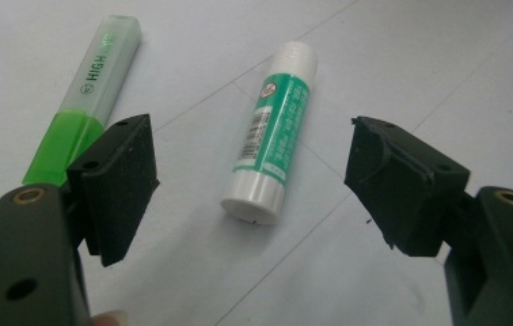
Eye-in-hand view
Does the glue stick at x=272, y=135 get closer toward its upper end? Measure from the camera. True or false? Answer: False.
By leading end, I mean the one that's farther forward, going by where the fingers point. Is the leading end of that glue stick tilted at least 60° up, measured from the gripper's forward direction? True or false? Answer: False.
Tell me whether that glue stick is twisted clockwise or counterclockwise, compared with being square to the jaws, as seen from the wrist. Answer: Clockwise.
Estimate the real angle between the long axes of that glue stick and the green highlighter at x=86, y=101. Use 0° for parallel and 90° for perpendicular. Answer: 8°.
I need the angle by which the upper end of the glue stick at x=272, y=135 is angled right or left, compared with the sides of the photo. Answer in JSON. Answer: {"direction": "right", "degrees": 17}
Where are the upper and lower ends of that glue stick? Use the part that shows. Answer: x=300, y=42 and x=246, y=221
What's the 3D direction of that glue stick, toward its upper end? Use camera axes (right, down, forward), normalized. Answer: [0.26, -0.85, 0.46]
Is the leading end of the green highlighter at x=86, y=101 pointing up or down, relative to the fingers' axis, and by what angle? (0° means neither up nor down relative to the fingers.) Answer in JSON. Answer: {"direction": "up", "degrees": 43}
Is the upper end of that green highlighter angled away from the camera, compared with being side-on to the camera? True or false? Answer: True.
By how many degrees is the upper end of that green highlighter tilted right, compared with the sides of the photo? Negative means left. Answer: 29
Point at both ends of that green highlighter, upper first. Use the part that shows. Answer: x=133, y=17 and x=37, y=188
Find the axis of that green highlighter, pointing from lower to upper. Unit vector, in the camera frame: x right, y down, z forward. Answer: [0.14, -0.85, 0.50]
